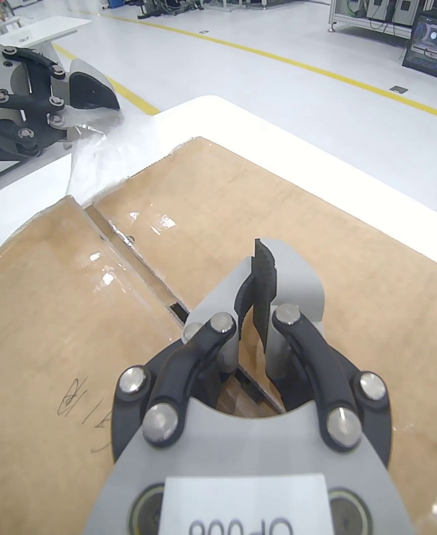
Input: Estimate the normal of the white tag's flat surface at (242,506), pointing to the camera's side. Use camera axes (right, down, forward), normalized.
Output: (-0.07, -0.84, -0.54)
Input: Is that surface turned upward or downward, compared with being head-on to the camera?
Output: up
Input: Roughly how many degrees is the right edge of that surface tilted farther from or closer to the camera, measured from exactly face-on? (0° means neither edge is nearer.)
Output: closer by 1 degree
